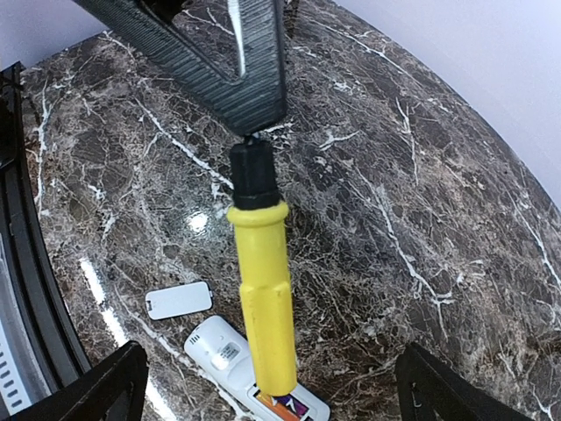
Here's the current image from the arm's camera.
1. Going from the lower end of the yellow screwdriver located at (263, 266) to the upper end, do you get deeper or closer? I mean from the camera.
Closer.
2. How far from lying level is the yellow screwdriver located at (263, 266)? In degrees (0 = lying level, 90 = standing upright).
40 degrees.
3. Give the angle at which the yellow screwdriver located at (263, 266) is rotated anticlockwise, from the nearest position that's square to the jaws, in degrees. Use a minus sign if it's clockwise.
4
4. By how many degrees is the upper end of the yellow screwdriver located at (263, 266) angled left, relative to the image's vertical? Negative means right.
6
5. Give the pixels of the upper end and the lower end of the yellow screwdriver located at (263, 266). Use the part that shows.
(250, 137) and (277, 396)
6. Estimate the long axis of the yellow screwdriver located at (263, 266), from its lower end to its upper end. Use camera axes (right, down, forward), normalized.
x=-0.08, y=-0.97, z=-0.24
